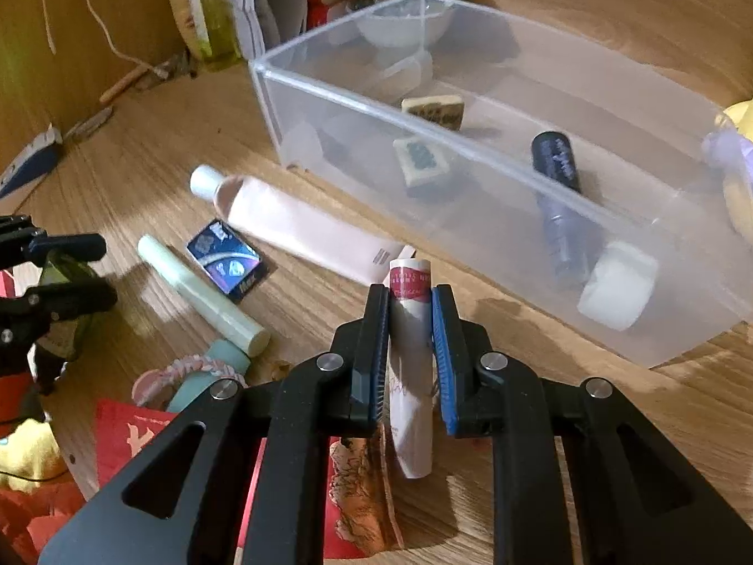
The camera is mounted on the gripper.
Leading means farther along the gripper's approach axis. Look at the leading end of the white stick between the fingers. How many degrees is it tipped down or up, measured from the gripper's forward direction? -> Up by 63°
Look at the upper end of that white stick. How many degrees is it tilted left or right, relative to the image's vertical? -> Left by 1°
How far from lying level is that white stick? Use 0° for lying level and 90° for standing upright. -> 27°
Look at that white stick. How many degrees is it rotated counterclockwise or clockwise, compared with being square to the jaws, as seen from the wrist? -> Counterclockwise by 2°
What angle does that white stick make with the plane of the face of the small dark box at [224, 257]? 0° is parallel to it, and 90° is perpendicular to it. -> 27°
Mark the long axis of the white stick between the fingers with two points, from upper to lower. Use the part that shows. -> [408, 259] and [413, 478]
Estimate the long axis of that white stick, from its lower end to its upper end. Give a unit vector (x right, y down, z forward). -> [-0.01, -1.00, 0.02]
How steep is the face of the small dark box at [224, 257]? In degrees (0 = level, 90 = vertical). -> 1°
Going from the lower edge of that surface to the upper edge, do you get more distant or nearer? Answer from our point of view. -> More distant
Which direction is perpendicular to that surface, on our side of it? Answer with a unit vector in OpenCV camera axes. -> [-0.06, -0.46, -0.88]
